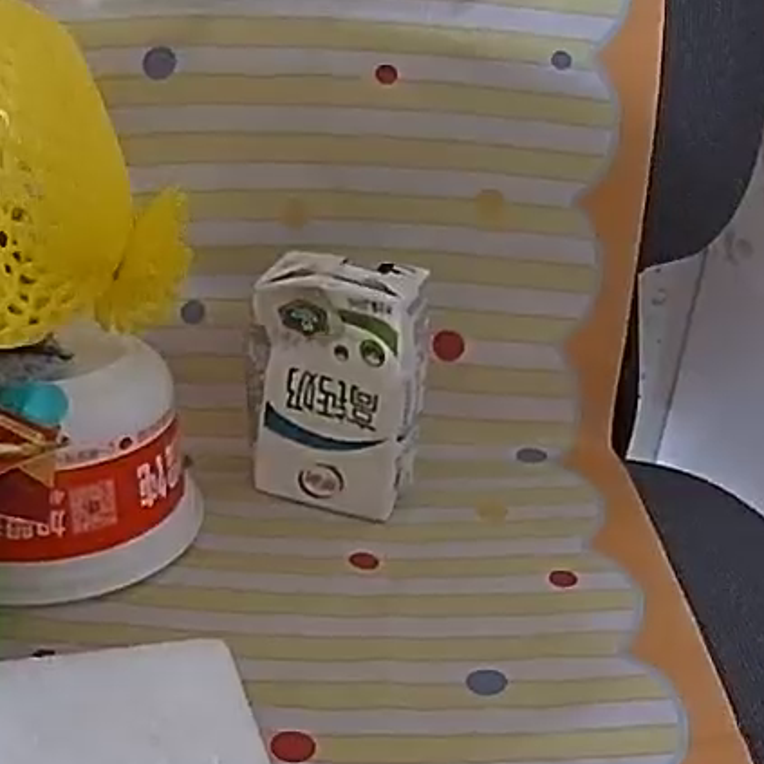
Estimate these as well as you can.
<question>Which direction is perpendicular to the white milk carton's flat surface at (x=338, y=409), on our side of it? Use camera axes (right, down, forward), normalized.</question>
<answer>x=-0.40, y=0.27, z=-0.87</answer>
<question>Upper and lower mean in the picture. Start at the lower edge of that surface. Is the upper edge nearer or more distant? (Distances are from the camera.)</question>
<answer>nearer</answer>
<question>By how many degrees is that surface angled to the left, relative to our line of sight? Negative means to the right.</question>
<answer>27</answer>
